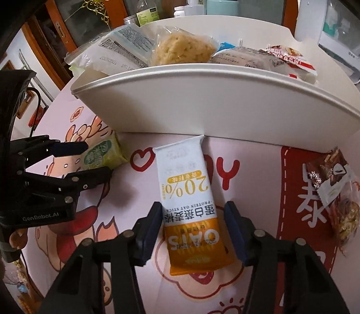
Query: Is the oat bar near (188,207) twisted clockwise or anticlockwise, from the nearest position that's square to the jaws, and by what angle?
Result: 15° anticlockwise
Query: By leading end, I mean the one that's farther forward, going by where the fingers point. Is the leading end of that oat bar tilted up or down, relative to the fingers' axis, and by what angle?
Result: 48° up
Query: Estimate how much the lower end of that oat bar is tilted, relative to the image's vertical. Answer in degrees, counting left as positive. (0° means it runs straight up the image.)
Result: -11
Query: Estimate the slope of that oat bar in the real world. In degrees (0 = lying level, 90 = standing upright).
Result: 3°
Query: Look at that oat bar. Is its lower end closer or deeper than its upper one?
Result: closer
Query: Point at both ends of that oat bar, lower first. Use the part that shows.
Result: (201,273) and (176,139)
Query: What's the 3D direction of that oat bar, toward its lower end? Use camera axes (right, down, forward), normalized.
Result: x=0.14, y=0.84, z=-0.52
